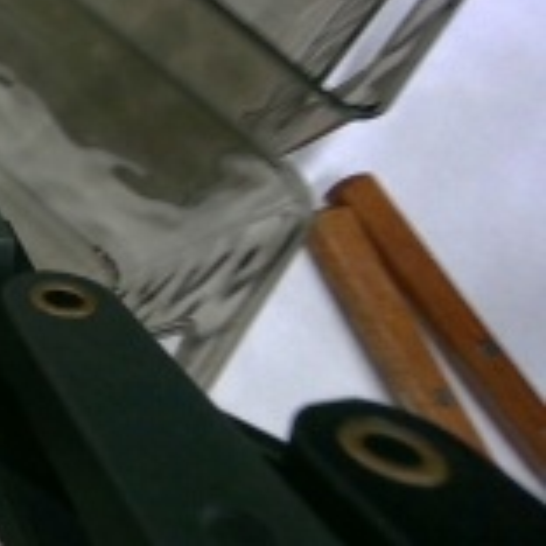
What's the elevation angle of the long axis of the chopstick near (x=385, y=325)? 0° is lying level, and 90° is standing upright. 3 degrees
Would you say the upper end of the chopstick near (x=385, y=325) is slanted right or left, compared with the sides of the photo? left
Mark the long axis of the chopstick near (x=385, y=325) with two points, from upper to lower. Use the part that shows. (x=319, y=212) and (x=465, y=456)
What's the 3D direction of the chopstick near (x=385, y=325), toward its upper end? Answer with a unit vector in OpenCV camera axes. [-0.40, -0.91, 0.06]
